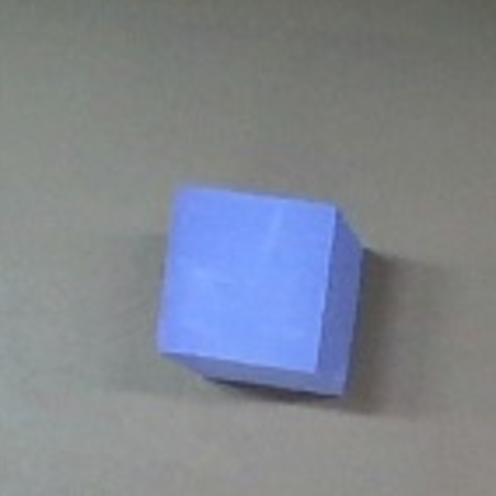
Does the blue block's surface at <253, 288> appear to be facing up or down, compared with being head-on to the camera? up
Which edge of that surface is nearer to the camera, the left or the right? the right edge
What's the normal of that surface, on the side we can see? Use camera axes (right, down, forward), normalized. x=-0.21, y=-0.22, z=-0.95
